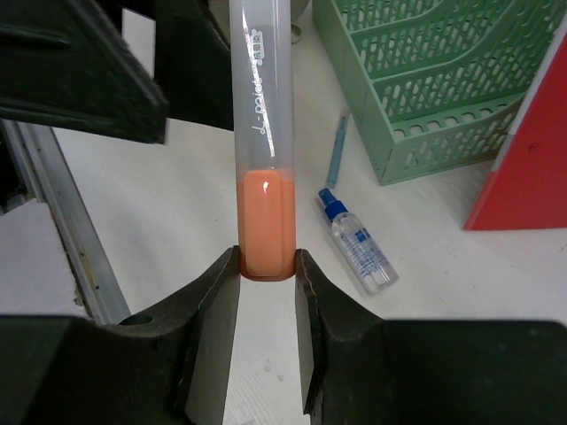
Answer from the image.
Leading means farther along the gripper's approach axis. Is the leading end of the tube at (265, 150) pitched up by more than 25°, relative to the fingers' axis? Yes
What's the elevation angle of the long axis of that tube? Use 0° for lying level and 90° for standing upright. 27°
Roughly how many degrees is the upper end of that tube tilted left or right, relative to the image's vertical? 2° left
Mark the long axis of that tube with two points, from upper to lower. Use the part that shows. (259, 0) and (271, 281)
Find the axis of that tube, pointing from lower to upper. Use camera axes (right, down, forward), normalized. x=-0.04, y=-1.00, z=-0.03
